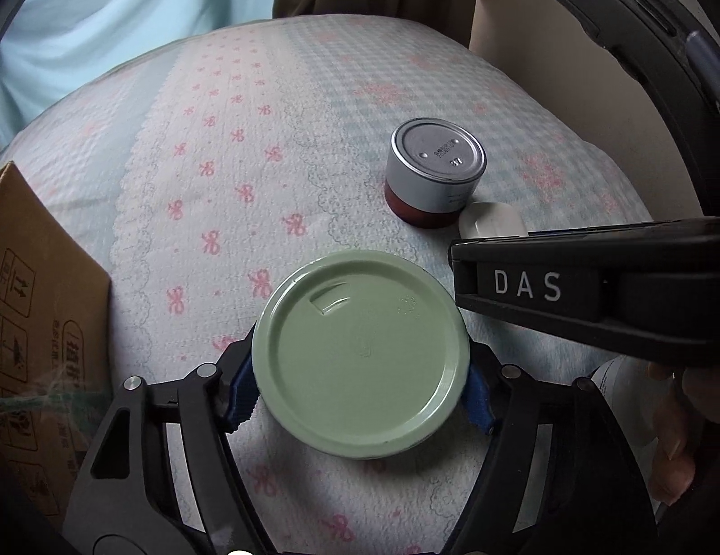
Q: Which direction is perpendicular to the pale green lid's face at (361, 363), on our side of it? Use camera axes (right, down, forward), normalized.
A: [0.05, -0.39, -0.92]
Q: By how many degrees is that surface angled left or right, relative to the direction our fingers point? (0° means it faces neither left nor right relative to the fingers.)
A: 2 deg right
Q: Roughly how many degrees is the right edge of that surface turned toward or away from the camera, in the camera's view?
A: 3 deg away
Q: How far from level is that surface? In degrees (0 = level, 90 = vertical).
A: 2 deg
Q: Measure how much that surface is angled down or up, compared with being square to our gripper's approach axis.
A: 45 deg up
